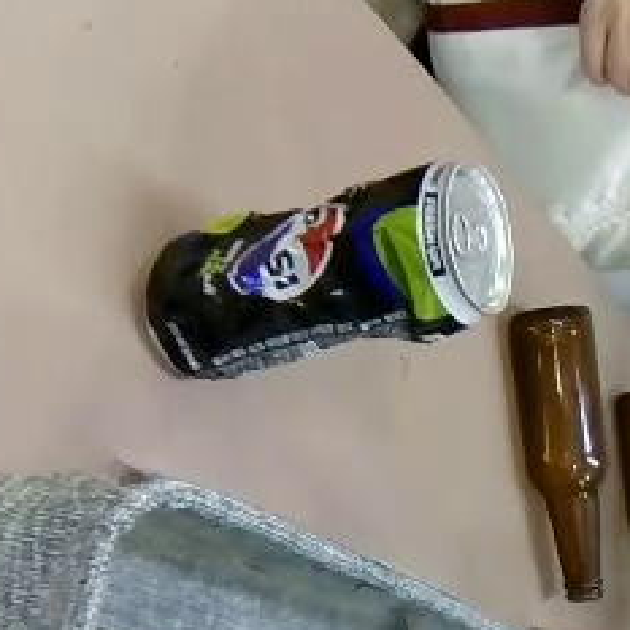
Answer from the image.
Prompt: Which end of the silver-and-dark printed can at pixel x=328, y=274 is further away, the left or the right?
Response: The left end

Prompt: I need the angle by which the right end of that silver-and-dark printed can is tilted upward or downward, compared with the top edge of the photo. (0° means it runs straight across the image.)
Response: Upward by 15°

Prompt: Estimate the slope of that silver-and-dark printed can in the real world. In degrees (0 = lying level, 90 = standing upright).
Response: 84°

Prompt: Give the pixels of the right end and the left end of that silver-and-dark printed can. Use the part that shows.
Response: x=512, y=231 and x=147, y=326

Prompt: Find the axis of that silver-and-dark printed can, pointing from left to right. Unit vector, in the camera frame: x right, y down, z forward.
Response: x=0.84, y=-0.20, z=-0.51

